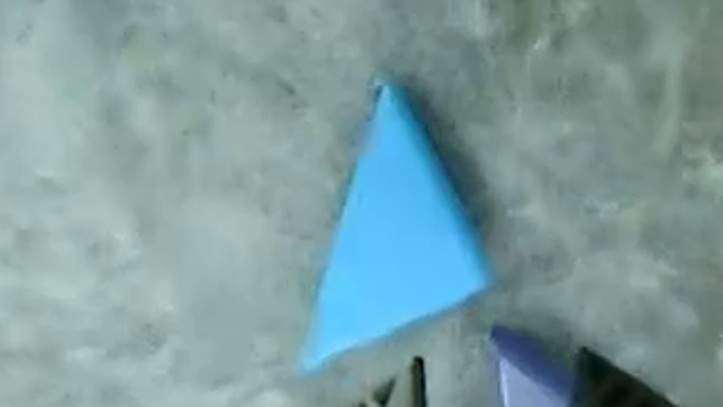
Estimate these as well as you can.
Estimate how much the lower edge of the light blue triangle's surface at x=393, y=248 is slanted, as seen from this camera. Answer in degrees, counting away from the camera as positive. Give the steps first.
Normal (right, down, forward): [-0.23, 0.24, -0.94]
Result: 17
